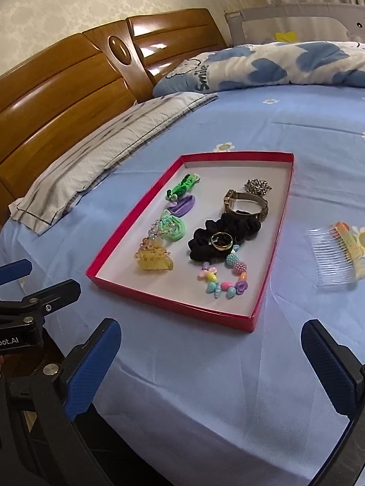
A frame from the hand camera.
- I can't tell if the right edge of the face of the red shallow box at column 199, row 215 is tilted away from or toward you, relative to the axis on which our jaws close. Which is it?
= toward
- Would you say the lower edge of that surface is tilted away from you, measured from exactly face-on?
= no
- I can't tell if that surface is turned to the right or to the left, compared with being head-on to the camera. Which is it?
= left
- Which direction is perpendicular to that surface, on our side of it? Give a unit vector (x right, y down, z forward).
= (-0.33, -0.67, -0.67)
